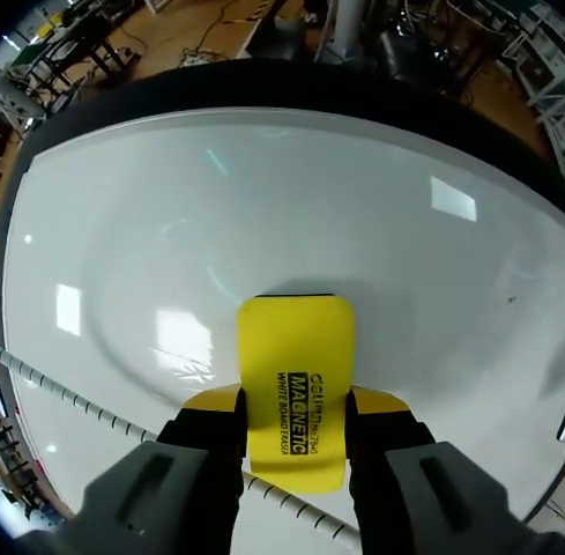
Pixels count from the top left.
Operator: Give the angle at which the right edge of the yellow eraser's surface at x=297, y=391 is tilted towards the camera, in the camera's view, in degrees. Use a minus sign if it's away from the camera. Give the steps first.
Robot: Normal (right, down, forward): (-0.06, -0.10, -0.99)
Result: 0
